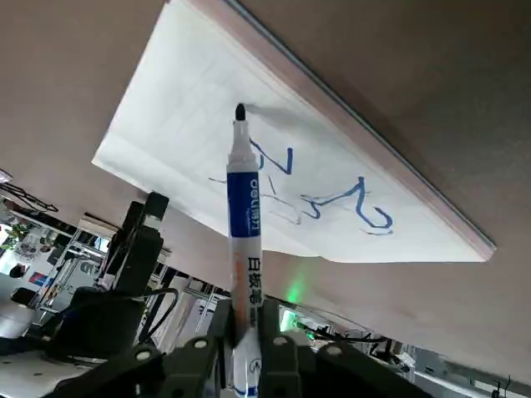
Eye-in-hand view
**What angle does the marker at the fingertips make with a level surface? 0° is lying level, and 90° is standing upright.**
56°.

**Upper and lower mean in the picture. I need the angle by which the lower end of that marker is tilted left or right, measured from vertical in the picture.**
2° right.

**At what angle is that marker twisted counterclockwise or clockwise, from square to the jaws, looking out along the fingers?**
1° counterclockwise.

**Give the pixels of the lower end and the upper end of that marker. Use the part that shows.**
(x=251, y=396) and (x=239, y=103)

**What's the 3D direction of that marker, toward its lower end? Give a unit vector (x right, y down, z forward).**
[0.04, 1.00, 0.07]

